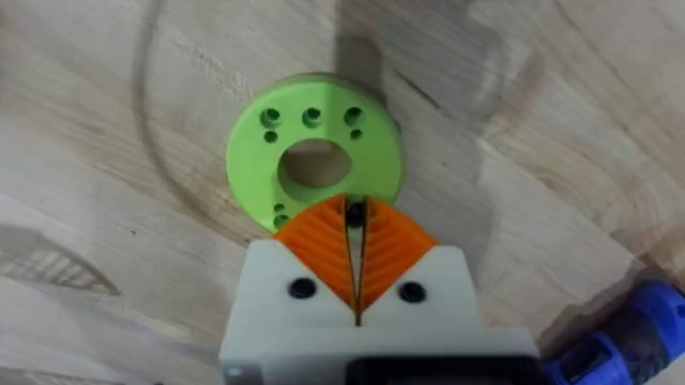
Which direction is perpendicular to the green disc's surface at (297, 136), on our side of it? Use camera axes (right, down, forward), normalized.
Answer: (0.00, 0.50, -0.87)
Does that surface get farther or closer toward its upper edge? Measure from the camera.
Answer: Closer
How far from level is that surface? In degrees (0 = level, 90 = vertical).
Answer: 0 degrees
